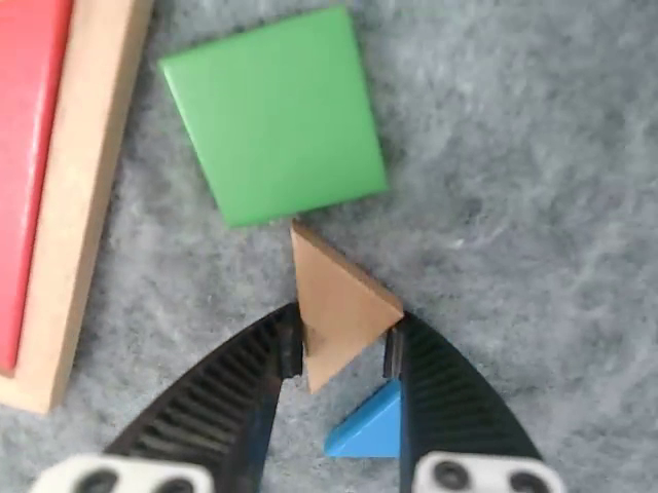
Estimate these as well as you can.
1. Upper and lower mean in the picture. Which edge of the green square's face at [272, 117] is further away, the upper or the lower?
Lower
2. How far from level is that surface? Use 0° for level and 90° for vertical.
2°
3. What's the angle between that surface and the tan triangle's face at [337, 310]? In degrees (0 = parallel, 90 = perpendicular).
5°
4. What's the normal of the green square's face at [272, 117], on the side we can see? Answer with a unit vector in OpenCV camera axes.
(-0.04, 0.41, -0.91)
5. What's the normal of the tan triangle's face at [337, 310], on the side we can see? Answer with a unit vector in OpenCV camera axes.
(-0.12, 0.42, -0.90)
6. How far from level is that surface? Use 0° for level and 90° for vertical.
3°
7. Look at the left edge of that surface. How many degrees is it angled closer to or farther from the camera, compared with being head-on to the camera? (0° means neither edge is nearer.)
7° farther
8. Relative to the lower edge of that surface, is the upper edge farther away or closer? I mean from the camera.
Closer
